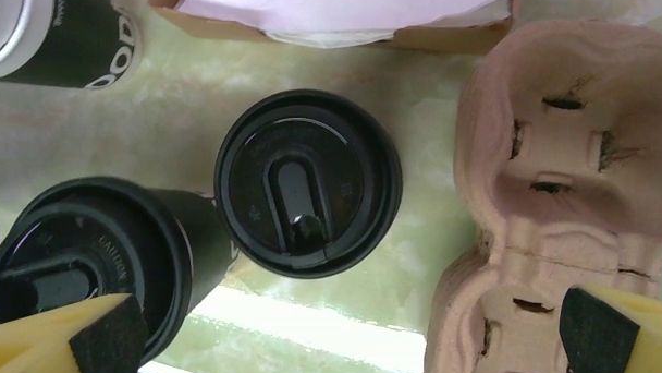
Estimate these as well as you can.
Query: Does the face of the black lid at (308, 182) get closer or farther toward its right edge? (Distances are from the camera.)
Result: Closer
